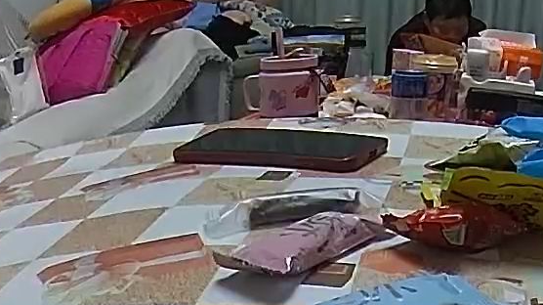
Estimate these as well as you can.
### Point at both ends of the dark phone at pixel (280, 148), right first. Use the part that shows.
(386, 156) and (173, 147)

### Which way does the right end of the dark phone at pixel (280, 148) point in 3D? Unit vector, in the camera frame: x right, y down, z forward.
x=0.87, y=0.07, z=-0.49

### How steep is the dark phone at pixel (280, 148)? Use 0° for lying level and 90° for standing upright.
1 deg

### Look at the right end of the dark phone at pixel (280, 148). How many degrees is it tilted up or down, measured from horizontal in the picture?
2 deg down

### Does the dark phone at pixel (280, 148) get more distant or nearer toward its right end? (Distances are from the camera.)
nearer

